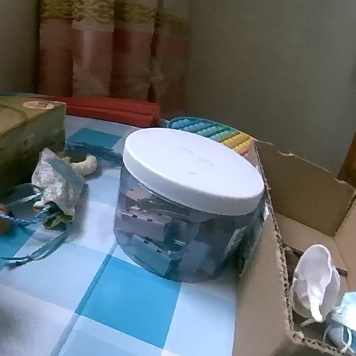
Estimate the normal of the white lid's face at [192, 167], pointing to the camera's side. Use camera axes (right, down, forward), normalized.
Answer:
x=0.25, y=-0.86, z=-0.45
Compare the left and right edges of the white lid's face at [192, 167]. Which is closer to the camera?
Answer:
Left
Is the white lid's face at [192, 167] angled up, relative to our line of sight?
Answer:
Yes
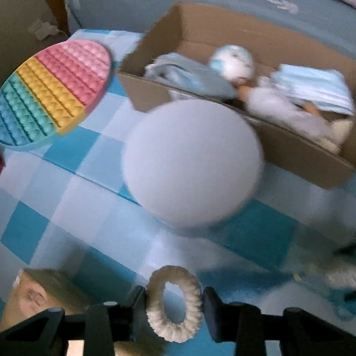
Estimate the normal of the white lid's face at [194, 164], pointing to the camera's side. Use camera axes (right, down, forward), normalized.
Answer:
x=-0.08, y=-0.35, z=-0.93
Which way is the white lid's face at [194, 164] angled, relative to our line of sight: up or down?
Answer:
Up
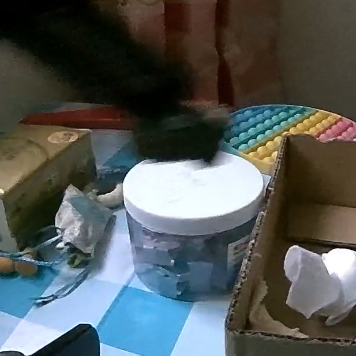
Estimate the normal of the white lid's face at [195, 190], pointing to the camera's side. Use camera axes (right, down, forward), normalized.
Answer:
x=-0.04, y=-0.86, z=-0.50
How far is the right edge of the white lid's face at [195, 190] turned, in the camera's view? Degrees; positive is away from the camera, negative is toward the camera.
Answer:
-3
